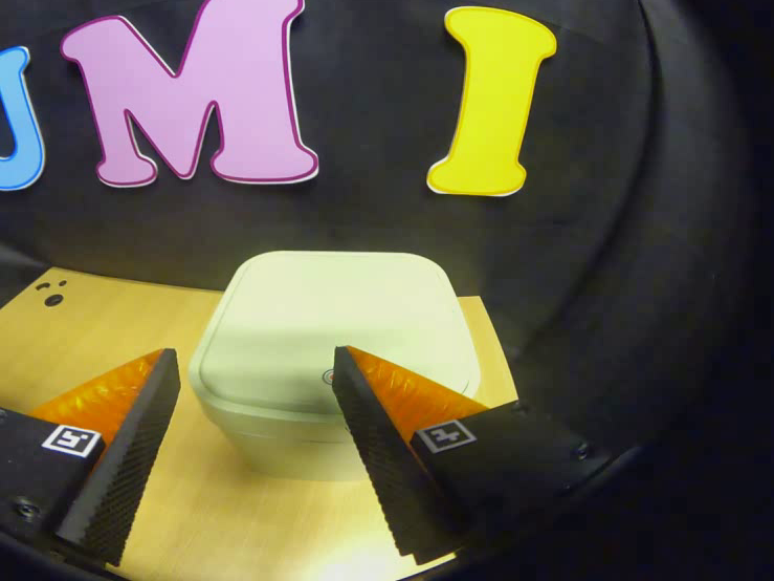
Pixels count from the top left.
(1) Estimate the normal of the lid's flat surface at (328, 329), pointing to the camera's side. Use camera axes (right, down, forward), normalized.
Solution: x=0.11, y=-0.76, z=-0.65
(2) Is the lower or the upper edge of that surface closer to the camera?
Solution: lower
